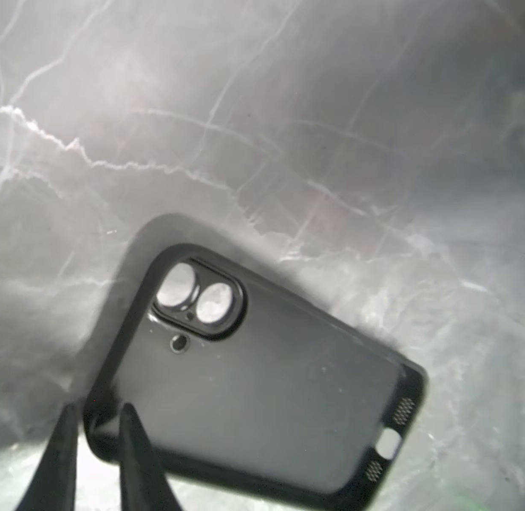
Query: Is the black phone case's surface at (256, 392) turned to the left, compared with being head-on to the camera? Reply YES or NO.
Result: NO
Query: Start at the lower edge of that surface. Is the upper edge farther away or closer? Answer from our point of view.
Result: Closer
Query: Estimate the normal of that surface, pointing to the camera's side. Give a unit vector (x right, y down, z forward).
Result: x=0.68, y=0.15, z=-0.72
